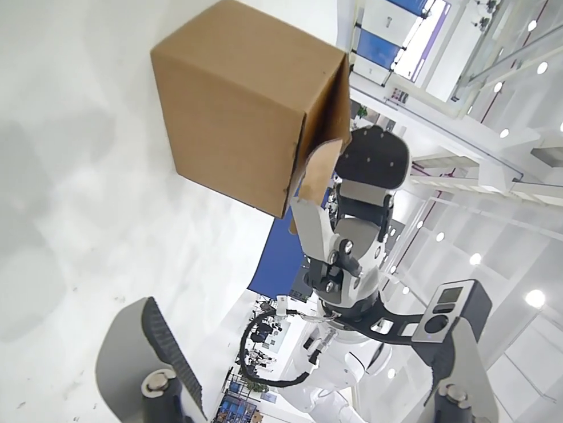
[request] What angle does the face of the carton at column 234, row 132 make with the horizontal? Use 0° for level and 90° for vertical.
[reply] 89 degrees
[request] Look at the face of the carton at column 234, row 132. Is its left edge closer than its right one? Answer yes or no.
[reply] no
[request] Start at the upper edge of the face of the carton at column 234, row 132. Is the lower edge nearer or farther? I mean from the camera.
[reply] farther
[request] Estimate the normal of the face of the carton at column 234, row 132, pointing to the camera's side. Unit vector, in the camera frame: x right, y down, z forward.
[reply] [-0.37, 0.65, -0.66]
